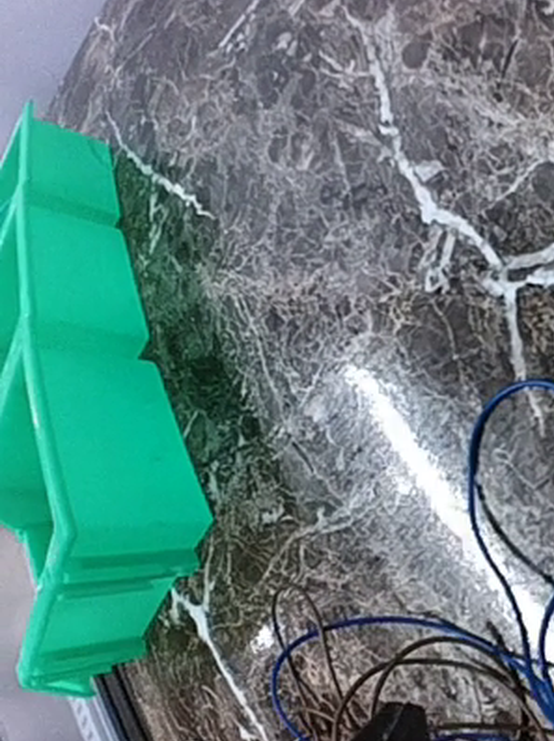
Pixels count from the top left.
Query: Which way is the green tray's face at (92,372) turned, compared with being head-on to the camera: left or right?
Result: right
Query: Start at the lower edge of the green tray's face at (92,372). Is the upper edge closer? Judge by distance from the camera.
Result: no
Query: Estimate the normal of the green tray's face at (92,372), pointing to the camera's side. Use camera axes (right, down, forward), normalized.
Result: x=0.59, y=-0.67, z=-0.44
